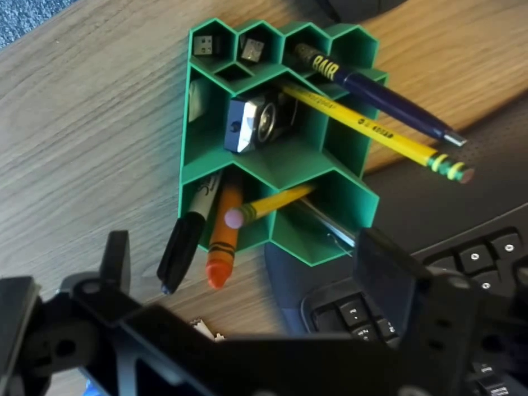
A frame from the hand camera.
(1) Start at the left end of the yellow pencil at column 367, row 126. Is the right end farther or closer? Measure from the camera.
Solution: closer
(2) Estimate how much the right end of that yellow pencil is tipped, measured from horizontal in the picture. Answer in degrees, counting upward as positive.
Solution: -27
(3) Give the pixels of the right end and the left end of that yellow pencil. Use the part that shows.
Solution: column 470, row 178 and column 278, row 82
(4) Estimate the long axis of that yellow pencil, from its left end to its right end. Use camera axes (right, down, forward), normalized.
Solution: x=0.55, y=0.51, z=-0.65
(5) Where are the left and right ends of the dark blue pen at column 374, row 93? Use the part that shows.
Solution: column 295, row 47 and column 463, row 144
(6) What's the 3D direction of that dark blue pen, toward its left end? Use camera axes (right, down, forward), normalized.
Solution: x=-0.53, y=-0.60, z=0.60
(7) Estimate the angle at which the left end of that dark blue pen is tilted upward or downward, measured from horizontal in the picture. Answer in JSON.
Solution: {"direction": "up", "degrees": 30}
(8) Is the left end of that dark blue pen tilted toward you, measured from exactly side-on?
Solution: no
